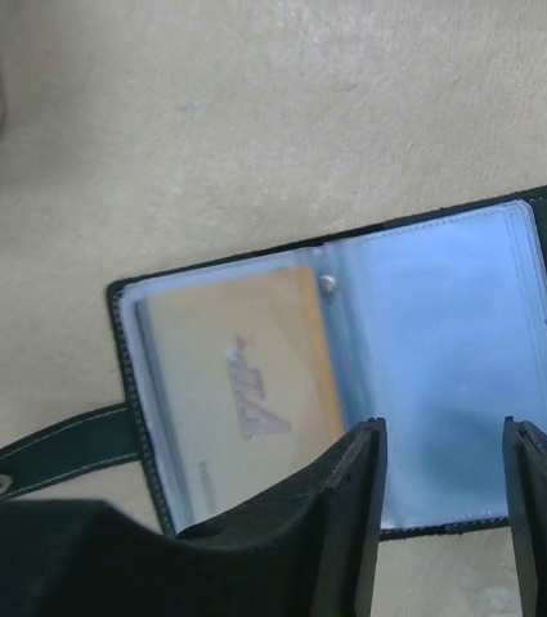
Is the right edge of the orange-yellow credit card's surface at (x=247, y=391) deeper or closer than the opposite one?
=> closer
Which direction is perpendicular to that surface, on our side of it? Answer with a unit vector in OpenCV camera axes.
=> x=-0.37, y=0.07, z=-0.93
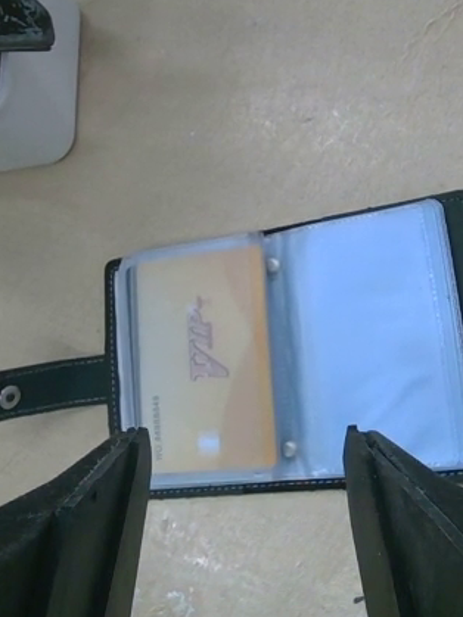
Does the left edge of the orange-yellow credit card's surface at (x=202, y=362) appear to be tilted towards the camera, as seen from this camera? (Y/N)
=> N
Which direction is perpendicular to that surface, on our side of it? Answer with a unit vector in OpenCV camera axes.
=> x=-0.34, y=-0.15, z=-0.93
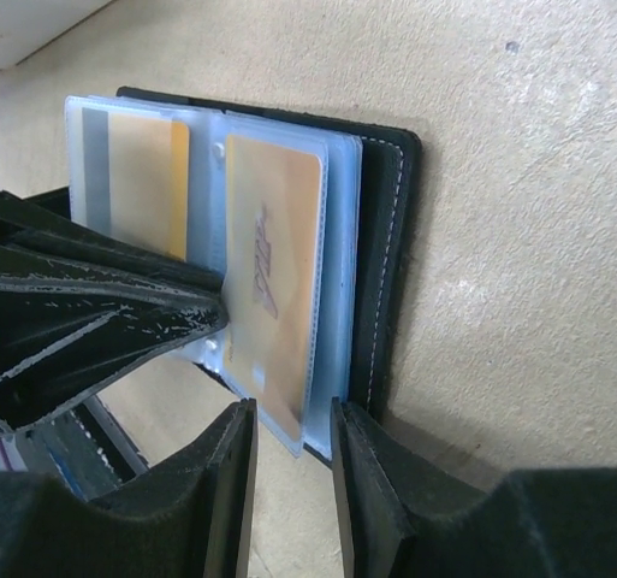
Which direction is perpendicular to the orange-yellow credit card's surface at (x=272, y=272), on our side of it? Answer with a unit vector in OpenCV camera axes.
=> x=-0.79, y=0.16, z=-0.60
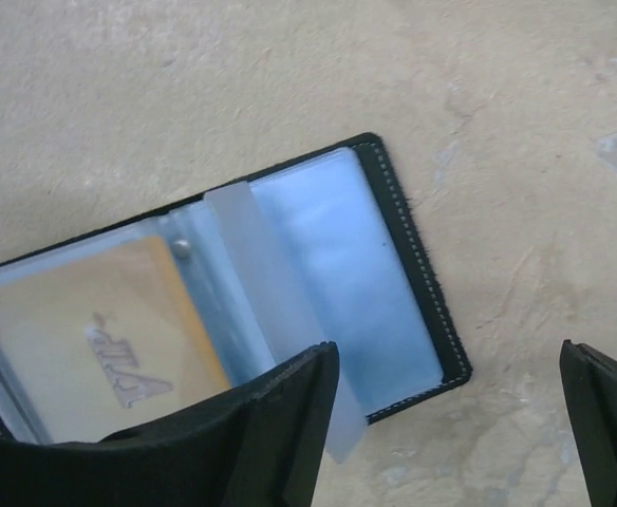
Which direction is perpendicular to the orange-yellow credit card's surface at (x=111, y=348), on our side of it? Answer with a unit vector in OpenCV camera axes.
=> x=-0.06, y=0.08, z=-1.00
